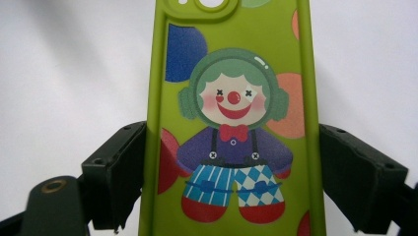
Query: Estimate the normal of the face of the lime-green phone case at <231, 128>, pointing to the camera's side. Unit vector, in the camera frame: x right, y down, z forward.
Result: x=0.00, y=-0.18, z=-0.98
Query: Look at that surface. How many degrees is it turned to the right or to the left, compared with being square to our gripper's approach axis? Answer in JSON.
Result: {"direction": "left", "degrees": 1}
